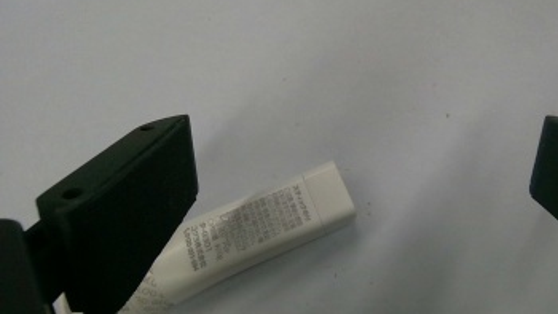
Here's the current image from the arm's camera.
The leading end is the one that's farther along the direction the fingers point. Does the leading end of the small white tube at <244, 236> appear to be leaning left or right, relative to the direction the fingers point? right
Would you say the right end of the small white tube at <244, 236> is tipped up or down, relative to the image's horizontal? up
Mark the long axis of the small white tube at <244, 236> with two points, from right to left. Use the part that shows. <345, 186> and <116, 300>
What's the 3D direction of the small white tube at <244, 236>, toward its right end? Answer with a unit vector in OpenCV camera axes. x=0.90, y=-0.43, z=-0.03
